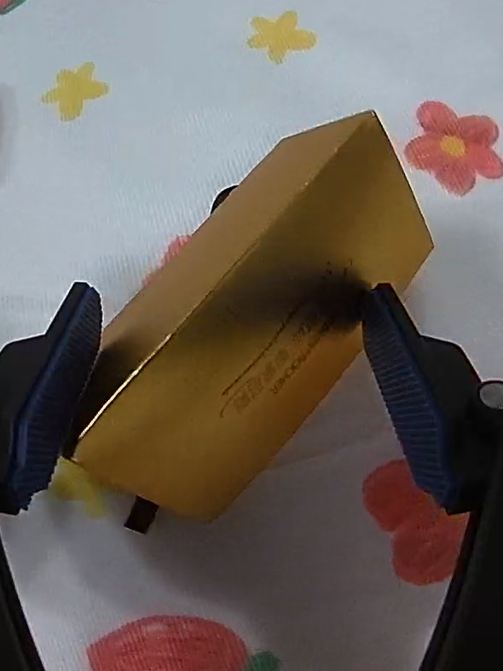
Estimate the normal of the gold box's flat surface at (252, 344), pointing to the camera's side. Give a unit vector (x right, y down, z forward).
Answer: x=0.57, y=0.36, z=-0.74
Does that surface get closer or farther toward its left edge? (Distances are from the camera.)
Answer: Closer
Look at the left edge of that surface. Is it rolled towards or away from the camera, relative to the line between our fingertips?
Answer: Towards the camera
